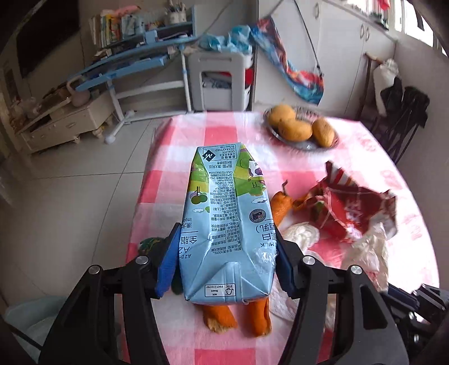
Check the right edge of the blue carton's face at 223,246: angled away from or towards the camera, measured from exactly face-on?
towards

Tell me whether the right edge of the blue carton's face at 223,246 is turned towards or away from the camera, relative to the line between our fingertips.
towards

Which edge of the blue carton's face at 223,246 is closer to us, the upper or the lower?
lower

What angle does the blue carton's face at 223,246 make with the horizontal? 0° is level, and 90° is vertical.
14°

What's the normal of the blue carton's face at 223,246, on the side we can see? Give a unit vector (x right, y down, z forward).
x=-0.16, y=-0.74, z=-0.66

